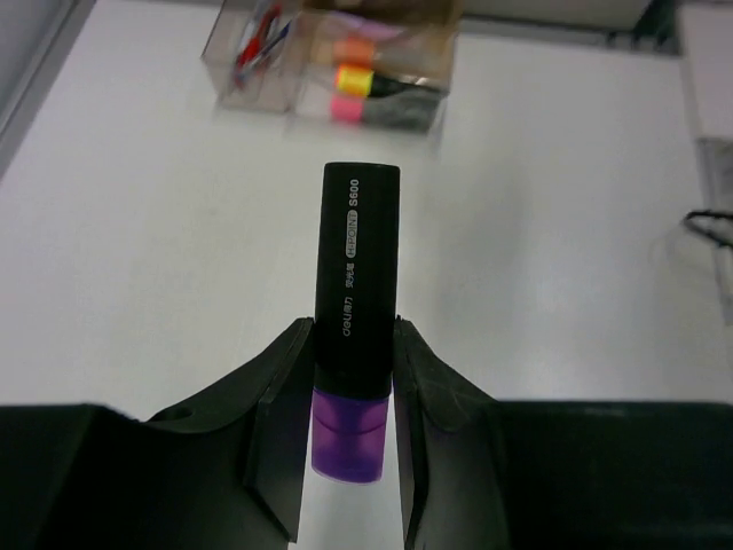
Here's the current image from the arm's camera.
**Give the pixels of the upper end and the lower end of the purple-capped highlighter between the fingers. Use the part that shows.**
[361, 163] and [350, 482]

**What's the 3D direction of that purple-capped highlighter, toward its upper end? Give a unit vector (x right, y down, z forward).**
x=0.04, y=-0.99, z=-0.13

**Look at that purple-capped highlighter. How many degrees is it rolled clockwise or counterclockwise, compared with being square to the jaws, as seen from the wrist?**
CW by 4°.

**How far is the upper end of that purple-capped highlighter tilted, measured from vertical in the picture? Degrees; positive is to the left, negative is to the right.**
-2

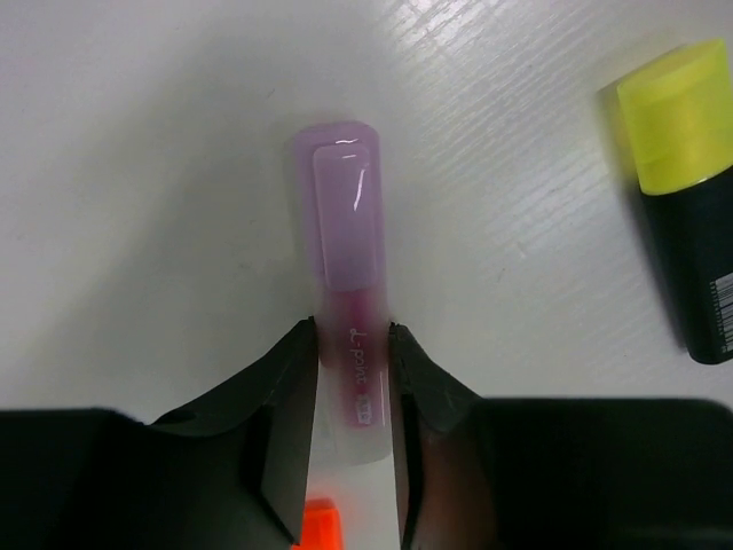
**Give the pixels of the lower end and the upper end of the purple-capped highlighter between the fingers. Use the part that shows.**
[365, 436] and [336, 123]

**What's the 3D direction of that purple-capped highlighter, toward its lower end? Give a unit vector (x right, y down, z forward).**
x=0.07, y=0.90, z=0.42

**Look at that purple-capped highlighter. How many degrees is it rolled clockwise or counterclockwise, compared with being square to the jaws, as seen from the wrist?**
CCW by 3°.

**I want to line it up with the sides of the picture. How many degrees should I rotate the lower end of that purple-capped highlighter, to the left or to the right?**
Turn it left by 5°.

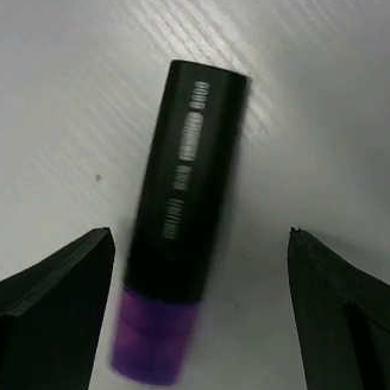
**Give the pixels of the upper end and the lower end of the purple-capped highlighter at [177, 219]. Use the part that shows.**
[213, 67] and [139, 381]

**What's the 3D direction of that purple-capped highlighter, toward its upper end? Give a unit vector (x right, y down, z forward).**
x=0.23, y=-0.95, z=-0.21

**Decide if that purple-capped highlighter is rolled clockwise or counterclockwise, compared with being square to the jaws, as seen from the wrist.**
CW.

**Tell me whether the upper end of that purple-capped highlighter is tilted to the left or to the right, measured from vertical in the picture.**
Right.

